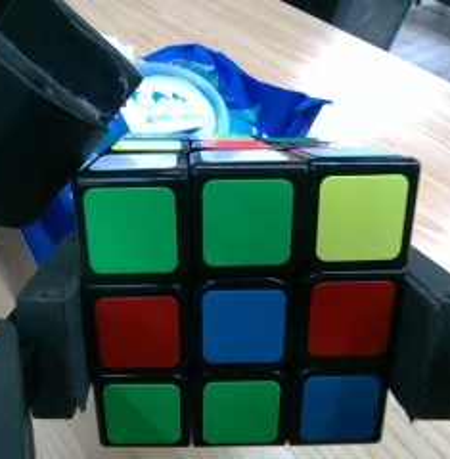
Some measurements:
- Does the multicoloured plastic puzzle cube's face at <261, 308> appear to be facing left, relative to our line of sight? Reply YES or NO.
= NO
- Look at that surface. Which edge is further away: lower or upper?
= Lower.
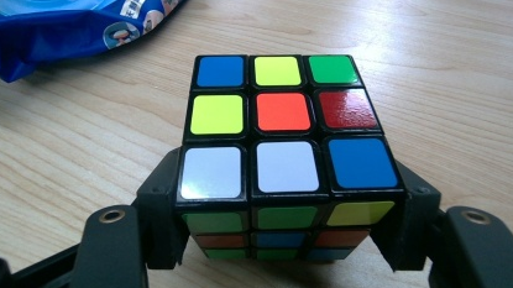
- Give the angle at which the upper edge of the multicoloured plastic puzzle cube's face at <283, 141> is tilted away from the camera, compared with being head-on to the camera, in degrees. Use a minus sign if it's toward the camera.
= 35
